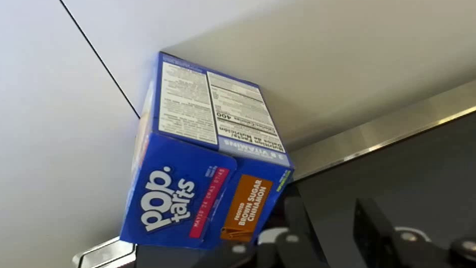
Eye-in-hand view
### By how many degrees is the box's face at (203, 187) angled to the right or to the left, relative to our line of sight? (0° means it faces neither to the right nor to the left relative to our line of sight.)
7 degrees to the right

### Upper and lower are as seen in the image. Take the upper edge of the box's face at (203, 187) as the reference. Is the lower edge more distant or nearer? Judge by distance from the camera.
more distant

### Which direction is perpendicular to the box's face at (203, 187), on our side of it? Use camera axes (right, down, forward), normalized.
(0.17, 0.52, -0.84)

